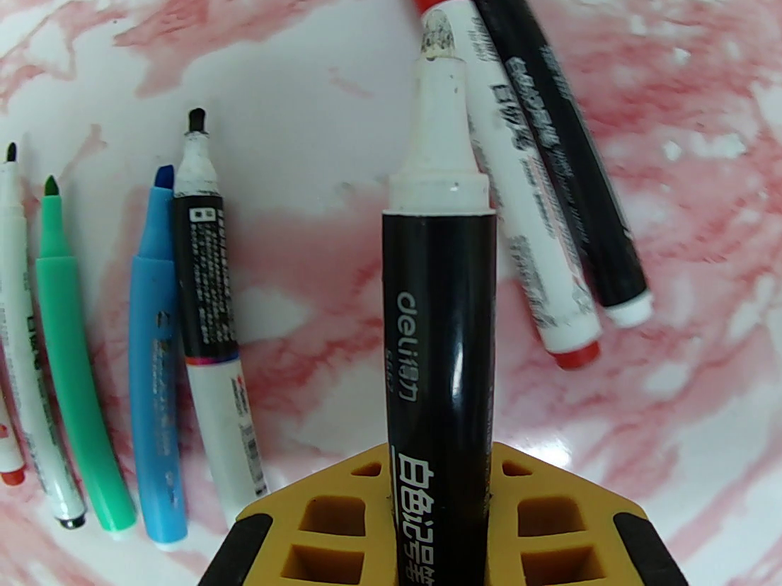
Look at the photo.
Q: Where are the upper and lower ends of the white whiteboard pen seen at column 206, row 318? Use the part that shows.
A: column 197, row 108 and column 249, row 520
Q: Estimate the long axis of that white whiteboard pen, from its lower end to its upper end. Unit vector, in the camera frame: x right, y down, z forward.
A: (-0.10, -0.99, -0.07)
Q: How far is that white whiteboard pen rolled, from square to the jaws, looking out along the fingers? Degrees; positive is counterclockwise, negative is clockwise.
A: 7
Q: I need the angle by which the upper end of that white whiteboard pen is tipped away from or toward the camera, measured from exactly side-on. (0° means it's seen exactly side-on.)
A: 6° toward
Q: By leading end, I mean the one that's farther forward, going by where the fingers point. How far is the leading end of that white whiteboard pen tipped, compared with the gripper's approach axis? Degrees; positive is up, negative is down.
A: 59
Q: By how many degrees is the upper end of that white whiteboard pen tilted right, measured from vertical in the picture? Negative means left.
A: -7
